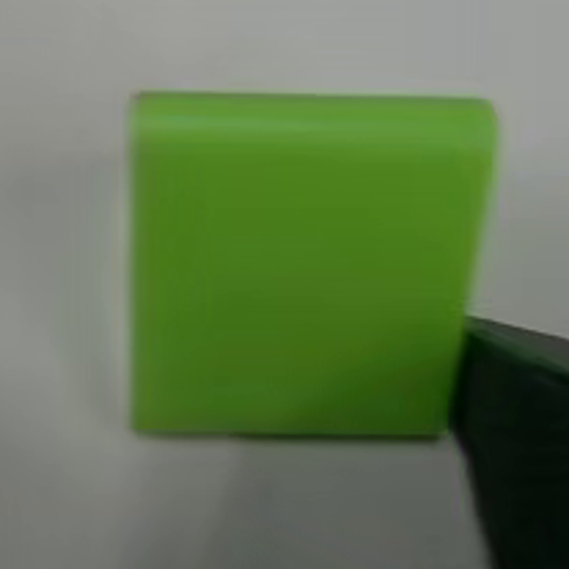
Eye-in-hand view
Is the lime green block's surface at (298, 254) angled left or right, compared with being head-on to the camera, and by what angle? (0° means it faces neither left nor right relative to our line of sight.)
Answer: right by 9 degrees
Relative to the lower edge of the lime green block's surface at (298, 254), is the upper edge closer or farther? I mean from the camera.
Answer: closer
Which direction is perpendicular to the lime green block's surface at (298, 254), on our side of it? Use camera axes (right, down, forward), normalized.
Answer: [0.12, 0.54, -0.83]
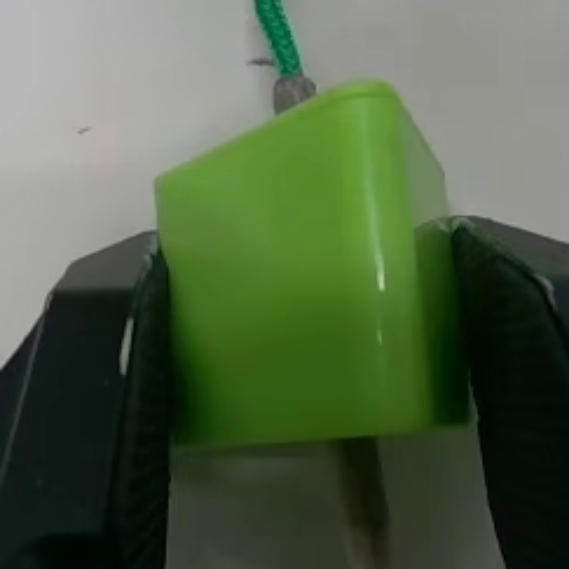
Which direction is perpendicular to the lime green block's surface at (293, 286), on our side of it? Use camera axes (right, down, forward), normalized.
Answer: [-0.62, -0.11, -0.77]
